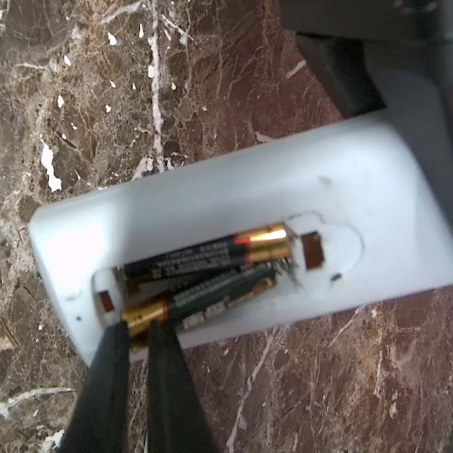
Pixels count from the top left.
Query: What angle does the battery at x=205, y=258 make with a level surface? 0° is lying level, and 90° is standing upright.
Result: 26°
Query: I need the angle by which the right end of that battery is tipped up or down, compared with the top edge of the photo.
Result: up by 12°
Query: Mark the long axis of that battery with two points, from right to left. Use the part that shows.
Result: x=289, y=239 and x=124, y=276
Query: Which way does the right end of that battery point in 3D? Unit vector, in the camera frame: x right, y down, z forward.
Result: [0.97, -0.23, 0.06]
